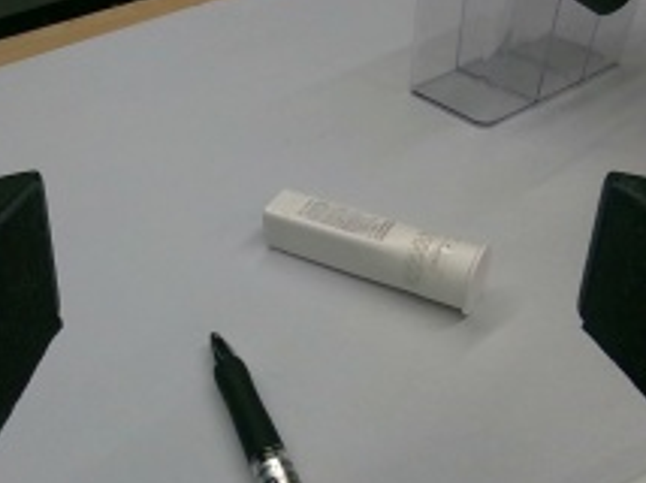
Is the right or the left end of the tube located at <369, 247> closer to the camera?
right
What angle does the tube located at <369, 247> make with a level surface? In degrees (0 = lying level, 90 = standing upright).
3 degrees
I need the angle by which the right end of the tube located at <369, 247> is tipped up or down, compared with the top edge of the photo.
down by 17 degrees
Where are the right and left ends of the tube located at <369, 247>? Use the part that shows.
<482, 282> and <262, 214>
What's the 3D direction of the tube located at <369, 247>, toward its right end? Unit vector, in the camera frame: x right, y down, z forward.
x=0.87, y=0.27, z=-0.41
